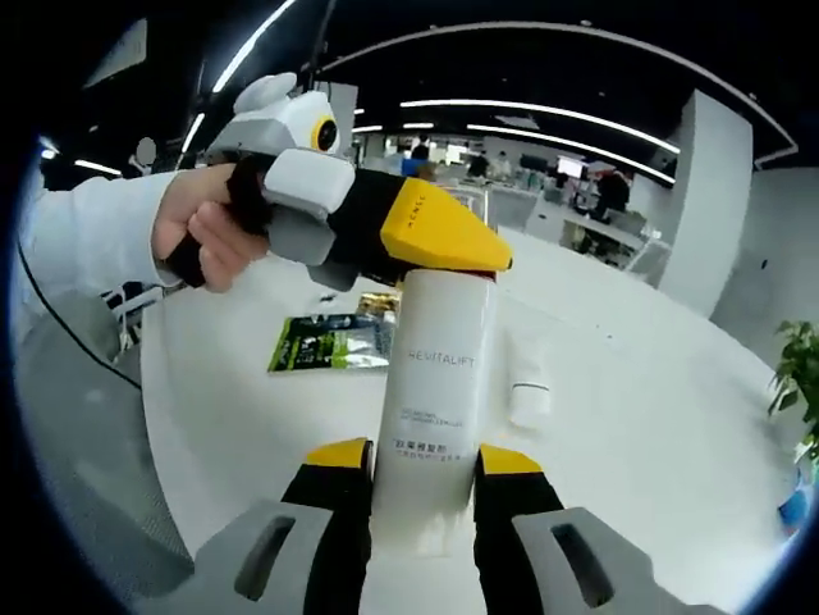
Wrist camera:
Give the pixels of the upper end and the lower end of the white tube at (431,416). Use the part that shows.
(452,272) and (407,556)

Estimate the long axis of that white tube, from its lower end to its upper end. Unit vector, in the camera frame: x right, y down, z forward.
(0.16, -0.95, 0.25)

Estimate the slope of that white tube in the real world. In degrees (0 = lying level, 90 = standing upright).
45°

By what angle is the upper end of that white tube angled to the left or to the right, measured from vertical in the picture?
9° right

